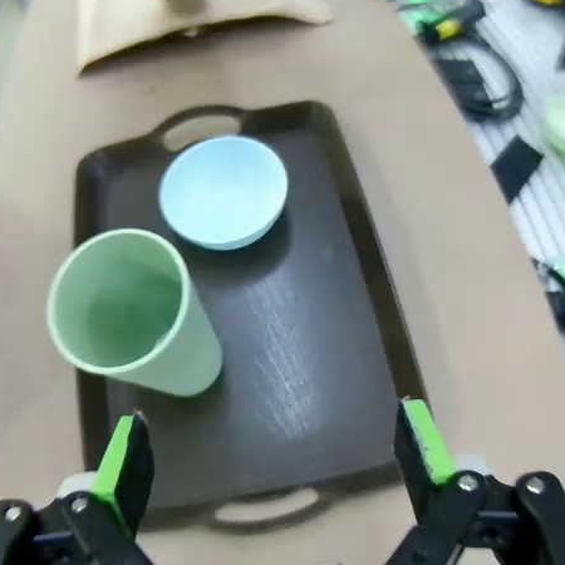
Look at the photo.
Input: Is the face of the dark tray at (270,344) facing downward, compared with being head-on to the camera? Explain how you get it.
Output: Normal (right, down, forward): [-0.04, -0.38, -0.92]
Result: no
